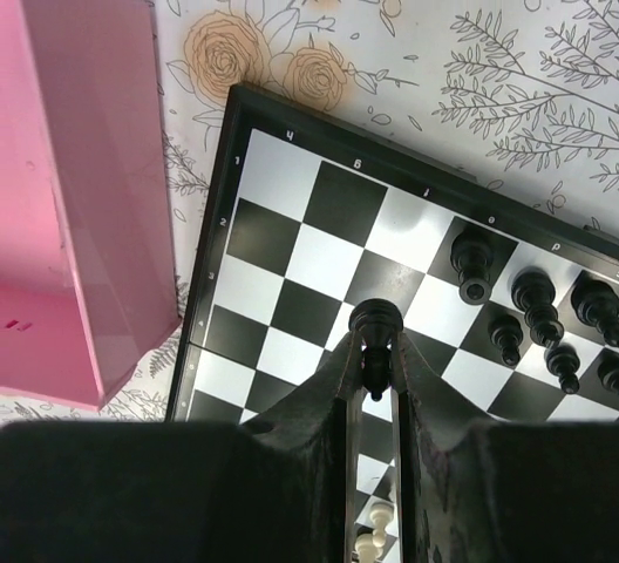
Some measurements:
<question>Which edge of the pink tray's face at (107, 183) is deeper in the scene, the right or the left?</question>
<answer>the right edge</answer>
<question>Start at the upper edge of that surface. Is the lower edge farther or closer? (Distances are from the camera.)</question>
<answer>farther</answer>
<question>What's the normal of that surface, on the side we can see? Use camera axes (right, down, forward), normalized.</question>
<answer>(0.97, 0.16, -0.18)</answer>
